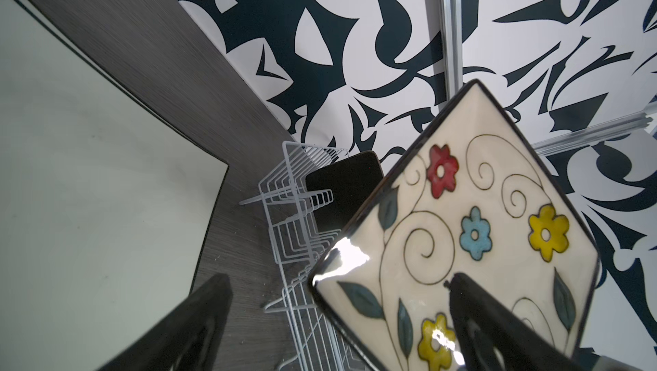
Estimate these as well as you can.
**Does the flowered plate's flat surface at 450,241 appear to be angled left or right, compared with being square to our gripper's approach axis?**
right

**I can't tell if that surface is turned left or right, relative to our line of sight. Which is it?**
right

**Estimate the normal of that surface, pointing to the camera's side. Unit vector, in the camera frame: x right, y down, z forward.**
(0.33, -0.10, -0.94)

